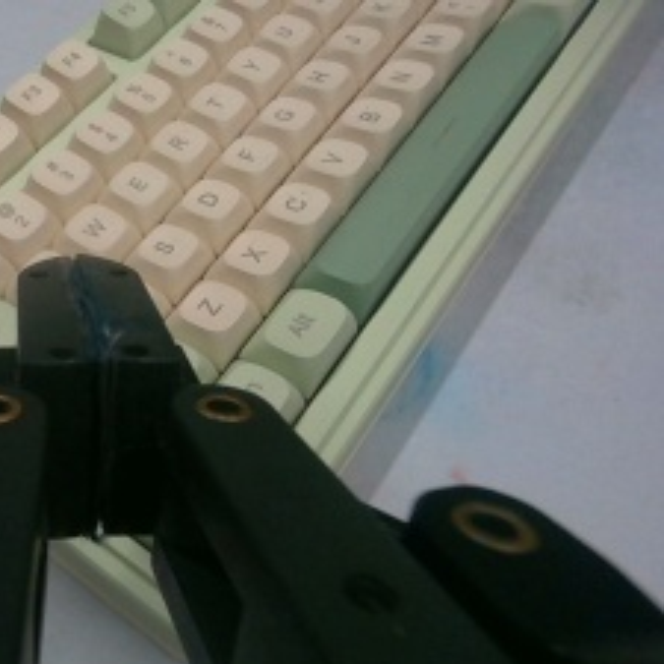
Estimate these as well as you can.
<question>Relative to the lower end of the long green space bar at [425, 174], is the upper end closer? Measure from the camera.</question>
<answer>Nope</answer>
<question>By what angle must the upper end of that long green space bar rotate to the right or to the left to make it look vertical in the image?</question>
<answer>Turn it left by 37°</answer>
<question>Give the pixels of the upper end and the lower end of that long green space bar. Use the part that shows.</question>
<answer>[551, 9] and [327, 304]</answer>
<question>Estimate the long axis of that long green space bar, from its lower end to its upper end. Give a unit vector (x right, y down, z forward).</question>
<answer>x=0.46, y=-0.68, z=0.57</answer>
